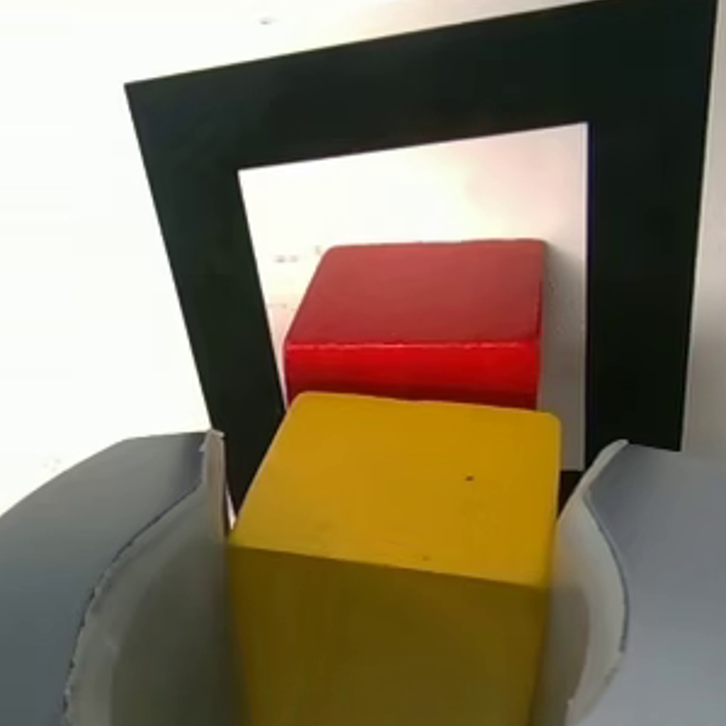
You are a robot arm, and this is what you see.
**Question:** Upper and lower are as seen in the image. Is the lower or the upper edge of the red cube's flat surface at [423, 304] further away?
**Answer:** Upper

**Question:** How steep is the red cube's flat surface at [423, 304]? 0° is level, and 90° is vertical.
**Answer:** 88 degrees

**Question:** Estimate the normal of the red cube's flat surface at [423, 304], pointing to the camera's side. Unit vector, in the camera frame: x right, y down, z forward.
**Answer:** (-0.07, -0.89, -0.45)

